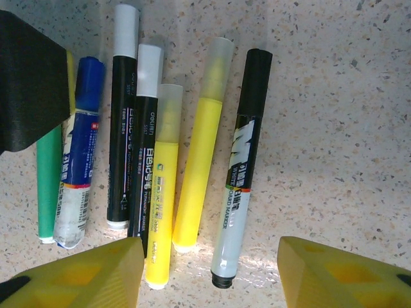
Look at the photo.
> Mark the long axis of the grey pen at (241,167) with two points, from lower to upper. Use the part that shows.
(221,288) and (260,49)
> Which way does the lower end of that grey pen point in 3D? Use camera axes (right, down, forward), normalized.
[-0.15, 0.99, 0.09]
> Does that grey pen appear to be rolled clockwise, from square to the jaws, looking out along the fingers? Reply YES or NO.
YES
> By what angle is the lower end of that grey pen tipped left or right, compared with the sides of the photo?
left by 9 degrees
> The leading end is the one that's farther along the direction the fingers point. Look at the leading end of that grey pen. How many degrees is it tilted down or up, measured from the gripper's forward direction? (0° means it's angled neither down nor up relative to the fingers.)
up by 70 degrees
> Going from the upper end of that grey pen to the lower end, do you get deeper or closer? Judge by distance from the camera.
deeper
